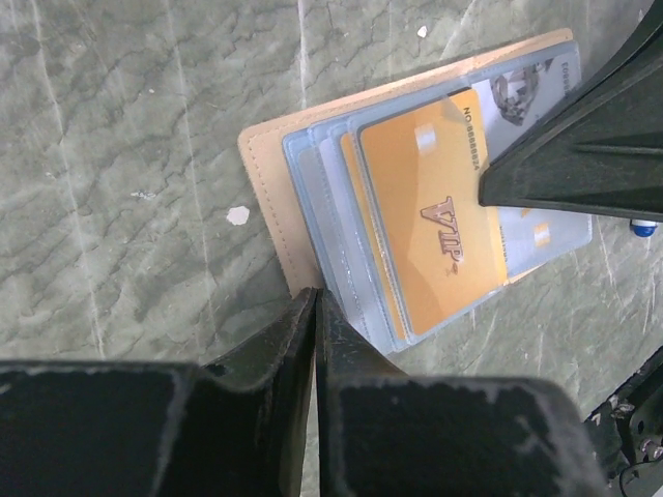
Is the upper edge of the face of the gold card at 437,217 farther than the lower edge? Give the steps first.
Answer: Normal (right, down, forward): [0.43, 0.18, -0.88]
Result: No.
